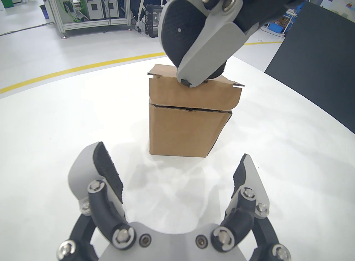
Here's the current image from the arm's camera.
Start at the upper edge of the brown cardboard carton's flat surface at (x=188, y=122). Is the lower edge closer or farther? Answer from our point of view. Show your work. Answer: Normal (right, down, forward): (0.04, 0.67, -0.74)
Result: farther
